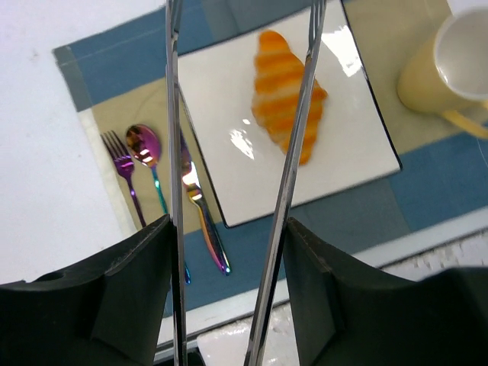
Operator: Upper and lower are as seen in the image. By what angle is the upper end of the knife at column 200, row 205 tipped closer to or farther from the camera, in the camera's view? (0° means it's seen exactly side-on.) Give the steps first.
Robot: Ends: upper column 176, row 135; lower column 225, row 276
Axis, lower to upper (right, down, forward): (-0.33, -0.95, 0.00)
Result: Closer by 2°.
